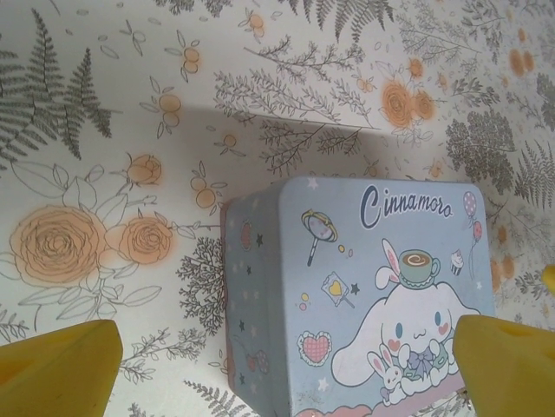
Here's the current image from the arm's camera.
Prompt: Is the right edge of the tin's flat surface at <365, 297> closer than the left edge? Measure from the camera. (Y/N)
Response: N

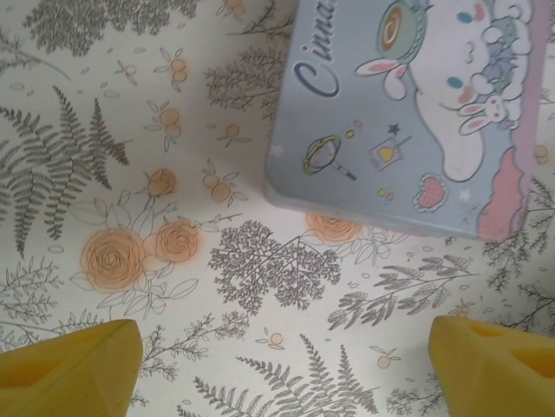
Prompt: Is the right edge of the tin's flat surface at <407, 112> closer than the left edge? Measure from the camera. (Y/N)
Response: N

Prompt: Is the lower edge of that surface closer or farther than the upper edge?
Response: closer

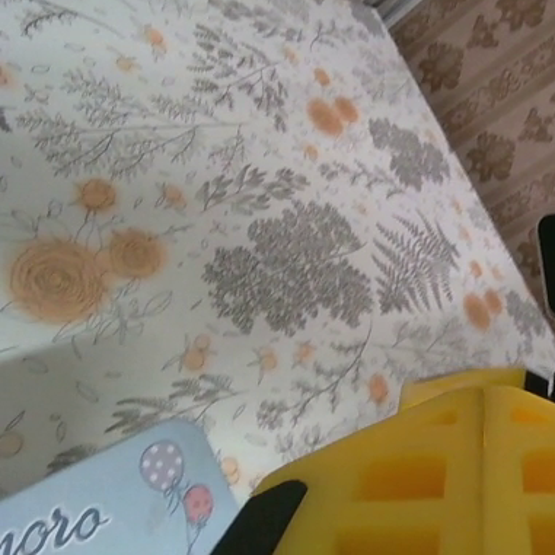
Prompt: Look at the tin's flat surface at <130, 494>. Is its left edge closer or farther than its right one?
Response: closer

